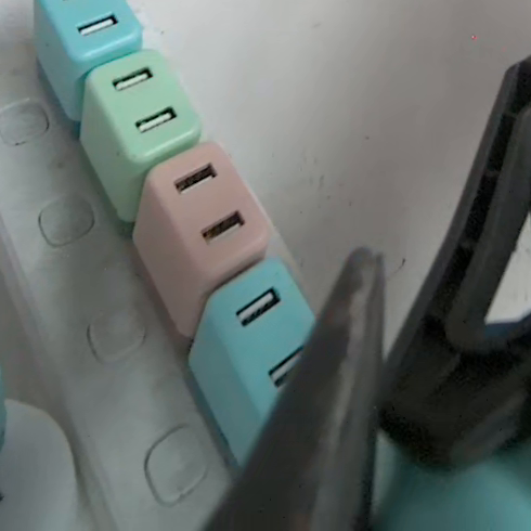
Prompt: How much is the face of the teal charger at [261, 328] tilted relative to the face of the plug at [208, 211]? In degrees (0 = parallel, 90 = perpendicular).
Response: 1°.

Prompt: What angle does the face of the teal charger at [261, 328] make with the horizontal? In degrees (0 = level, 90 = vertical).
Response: 2°.

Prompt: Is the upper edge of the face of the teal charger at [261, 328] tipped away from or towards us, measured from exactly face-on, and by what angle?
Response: Away from us by 21°.

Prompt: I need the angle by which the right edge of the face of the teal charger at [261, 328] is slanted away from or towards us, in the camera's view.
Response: Away from us by 7°.

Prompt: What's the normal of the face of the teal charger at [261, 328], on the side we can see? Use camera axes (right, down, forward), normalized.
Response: (0.11, -0.42, -0.90)

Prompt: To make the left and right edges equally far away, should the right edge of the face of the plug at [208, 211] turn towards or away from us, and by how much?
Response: Turn it towards us by 5°.

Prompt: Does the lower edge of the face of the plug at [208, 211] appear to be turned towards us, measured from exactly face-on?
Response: Yep.

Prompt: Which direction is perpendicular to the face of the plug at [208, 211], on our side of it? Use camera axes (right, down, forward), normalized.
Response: (0.13, -0.43, -0.89)

